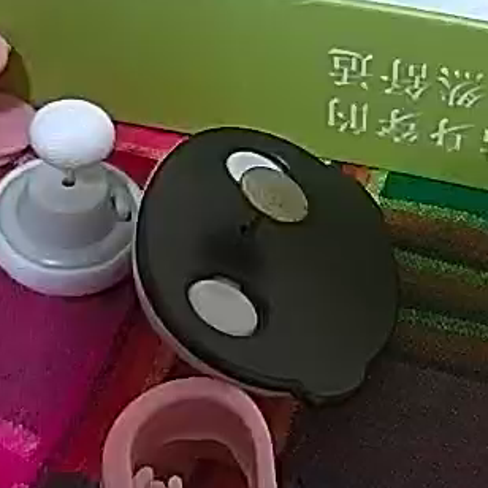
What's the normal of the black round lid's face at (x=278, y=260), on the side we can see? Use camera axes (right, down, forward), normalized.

[0.35, -0.54, -0.77]

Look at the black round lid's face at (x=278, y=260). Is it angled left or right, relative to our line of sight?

Right.

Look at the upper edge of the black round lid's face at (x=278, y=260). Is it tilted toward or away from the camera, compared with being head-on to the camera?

Away from the camera.

